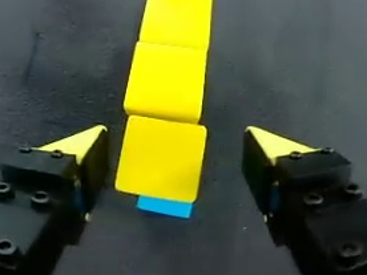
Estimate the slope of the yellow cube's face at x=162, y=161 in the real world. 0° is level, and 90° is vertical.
2°

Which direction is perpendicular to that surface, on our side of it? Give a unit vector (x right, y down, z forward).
x=0.05, y=-0.15, z=-0.99

